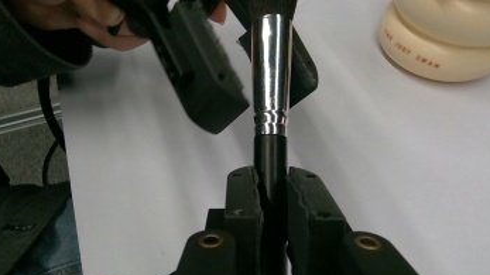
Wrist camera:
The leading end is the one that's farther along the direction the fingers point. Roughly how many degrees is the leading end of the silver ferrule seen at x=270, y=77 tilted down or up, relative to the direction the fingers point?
up by 60°
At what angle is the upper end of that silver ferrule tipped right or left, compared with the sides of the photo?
right by 1°
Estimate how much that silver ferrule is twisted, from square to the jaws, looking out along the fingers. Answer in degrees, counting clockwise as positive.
2
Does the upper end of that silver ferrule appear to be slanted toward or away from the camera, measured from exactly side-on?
away
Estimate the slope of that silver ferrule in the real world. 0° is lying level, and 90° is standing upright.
19°
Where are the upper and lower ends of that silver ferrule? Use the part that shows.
x=272, y=14 and x=269, y=134
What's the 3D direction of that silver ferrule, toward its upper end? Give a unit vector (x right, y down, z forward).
[0.04, -0.95, 0.31]
